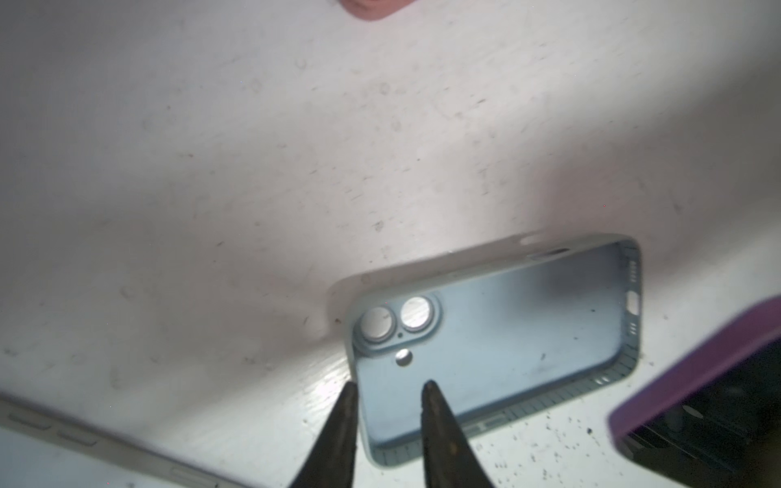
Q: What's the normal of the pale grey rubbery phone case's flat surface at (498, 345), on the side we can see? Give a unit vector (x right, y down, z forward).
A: x=0.23, y=0.16, z=-0.96
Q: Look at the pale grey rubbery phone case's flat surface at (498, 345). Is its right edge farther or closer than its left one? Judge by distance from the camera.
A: farther
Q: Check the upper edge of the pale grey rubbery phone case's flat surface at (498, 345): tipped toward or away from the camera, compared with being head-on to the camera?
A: toward
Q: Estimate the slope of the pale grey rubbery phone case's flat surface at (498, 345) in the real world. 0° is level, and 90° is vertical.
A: 1°
